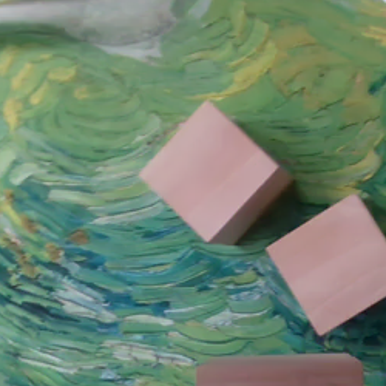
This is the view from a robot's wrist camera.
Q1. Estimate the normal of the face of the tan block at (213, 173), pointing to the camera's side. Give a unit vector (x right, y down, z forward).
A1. x=-0.31, y=-0.09, z=-0.95

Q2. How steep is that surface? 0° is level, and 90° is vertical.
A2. 1 degree.

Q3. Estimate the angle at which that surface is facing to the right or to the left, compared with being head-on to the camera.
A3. 16 degrees to the left.

